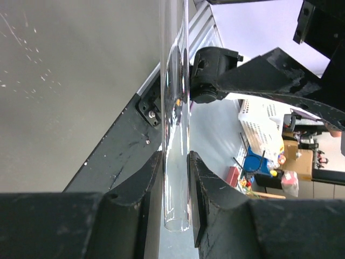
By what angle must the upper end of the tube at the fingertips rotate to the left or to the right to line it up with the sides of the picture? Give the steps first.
Ends: upper 174,0; lower 176,231
Result: 0°.
